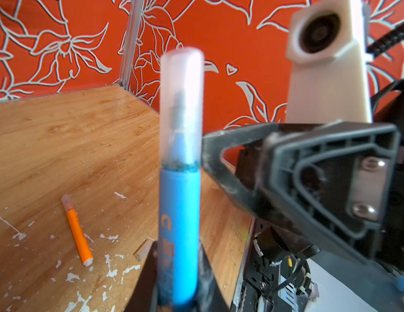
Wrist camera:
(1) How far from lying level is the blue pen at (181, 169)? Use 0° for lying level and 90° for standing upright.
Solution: 50 degrees.
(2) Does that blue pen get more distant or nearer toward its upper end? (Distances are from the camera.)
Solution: Nearer.
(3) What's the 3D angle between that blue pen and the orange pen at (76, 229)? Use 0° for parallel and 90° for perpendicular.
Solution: 51 degrees.
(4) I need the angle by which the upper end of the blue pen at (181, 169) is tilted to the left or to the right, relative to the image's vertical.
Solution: 2 degrees left.
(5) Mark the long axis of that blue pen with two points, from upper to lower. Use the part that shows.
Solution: (177, 48) and (186, 309)
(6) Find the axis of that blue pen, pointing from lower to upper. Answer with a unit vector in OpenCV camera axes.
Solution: (-0.02, -0.99, -0.12)
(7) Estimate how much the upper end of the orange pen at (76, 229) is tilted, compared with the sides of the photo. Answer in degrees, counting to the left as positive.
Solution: 19
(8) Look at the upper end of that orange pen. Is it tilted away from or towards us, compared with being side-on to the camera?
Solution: Away.
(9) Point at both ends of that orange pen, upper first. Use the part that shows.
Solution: (64, 194) and (89, 265)
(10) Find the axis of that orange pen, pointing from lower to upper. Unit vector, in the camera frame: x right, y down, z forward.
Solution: (-0.66, -0.66, 0.37)
